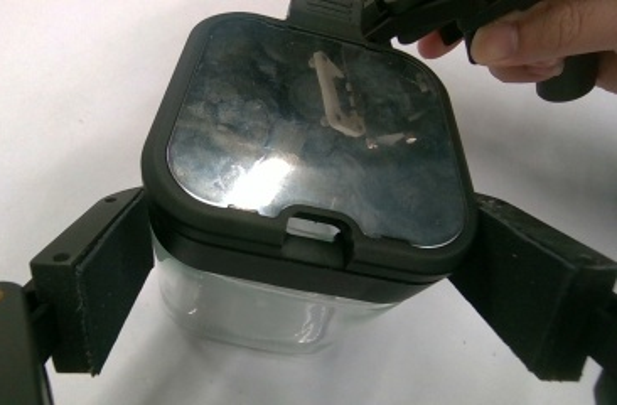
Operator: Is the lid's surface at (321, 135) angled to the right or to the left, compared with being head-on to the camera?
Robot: Right
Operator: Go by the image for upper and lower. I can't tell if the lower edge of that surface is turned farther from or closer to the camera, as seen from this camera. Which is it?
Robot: Closer
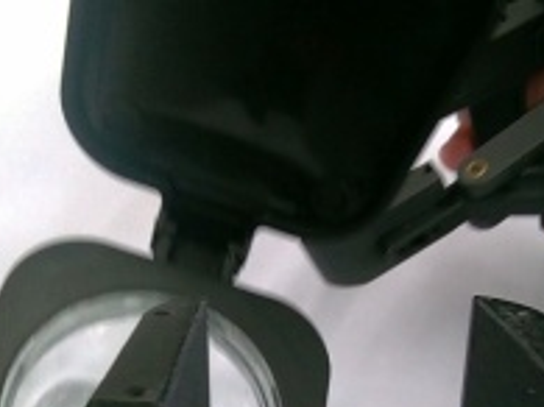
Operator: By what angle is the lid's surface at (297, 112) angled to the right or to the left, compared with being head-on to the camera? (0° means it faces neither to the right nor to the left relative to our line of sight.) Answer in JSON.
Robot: {"direction": "left", "degrees": 7}
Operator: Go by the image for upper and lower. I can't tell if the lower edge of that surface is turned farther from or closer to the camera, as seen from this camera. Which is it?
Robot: Farther
